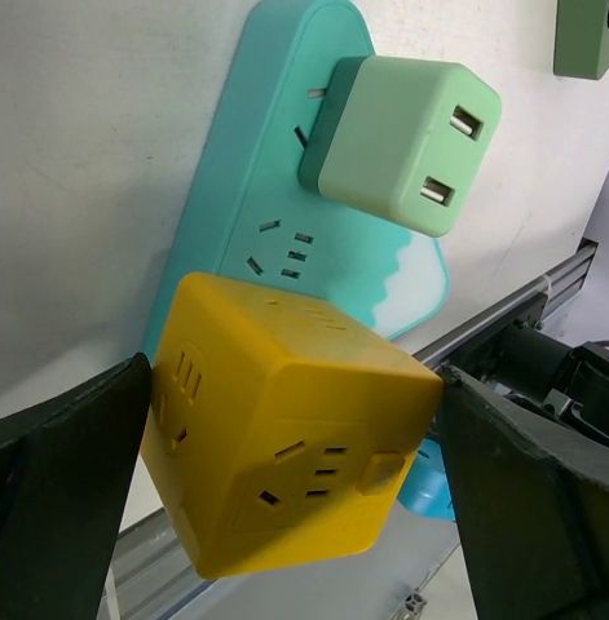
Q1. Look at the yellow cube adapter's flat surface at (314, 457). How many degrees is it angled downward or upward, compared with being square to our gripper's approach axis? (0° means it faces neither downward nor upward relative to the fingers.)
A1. Up by 25 deg

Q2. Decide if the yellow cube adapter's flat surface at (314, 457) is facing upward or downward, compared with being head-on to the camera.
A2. Down

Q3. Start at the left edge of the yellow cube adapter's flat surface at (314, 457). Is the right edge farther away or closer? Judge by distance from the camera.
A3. Farther away

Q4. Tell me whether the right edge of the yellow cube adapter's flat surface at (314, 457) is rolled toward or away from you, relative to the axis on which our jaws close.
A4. Away

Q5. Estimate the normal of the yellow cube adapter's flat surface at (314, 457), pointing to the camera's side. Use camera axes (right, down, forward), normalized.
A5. (0.49, 0.36, -0.79)

